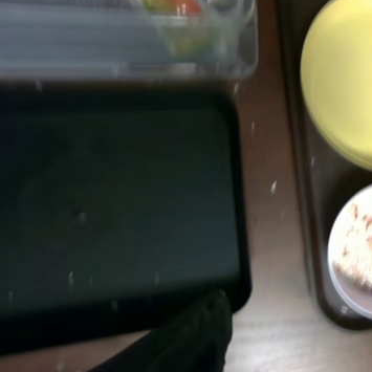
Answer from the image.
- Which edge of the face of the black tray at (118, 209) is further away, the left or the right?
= the left edge
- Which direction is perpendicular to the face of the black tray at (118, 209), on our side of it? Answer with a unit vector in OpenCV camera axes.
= [-0.17, -0.02, -0.98]
